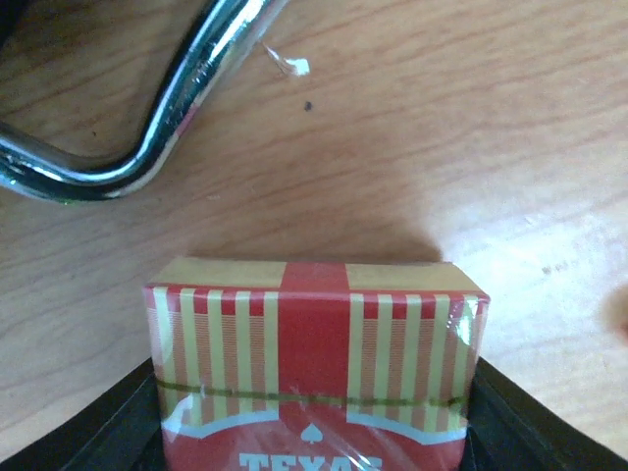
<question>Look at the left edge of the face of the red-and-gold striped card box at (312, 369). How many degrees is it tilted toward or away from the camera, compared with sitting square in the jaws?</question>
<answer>2° away from the camera</answer>
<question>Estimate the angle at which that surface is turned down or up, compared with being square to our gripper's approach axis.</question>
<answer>13° up</answer>
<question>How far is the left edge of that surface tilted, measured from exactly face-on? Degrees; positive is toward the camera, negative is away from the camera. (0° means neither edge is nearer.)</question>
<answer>-2</answer>
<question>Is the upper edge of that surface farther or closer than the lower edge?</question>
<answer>closer</answer>
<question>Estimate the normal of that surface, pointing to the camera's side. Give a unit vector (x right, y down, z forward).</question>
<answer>x=-0.03, y=0.19, z=-0.98</answer>
